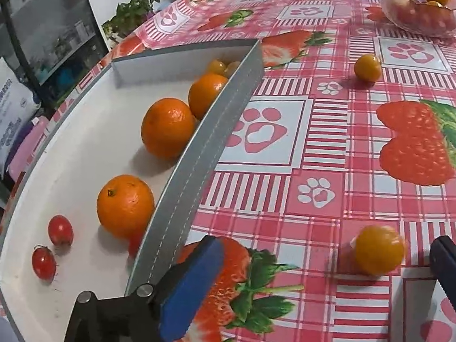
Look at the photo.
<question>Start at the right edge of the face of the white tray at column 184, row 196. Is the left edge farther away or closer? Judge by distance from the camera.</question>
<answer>Closer.</answer>
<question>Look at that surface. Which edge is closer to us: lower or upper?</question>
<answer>Upper.</answer>
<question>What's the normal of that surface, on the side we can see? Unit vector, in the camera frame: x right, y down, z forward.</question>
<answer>(0.89, 0.15, -0.43)</answer>
